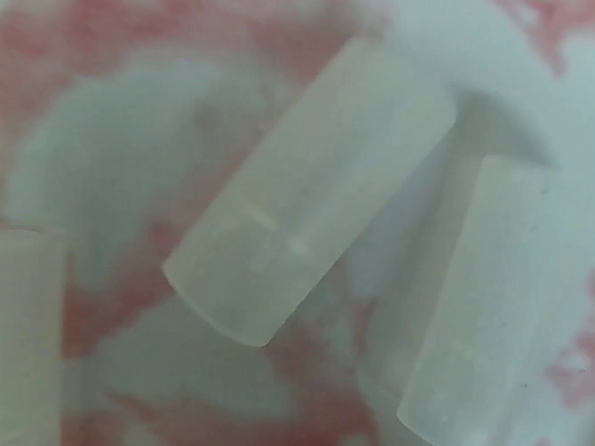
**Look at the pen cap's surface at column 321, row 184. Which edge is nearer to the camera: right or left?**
left

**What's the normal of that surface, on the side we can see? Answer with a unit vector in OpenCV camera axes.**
[0.17, 0.11, -0.98]

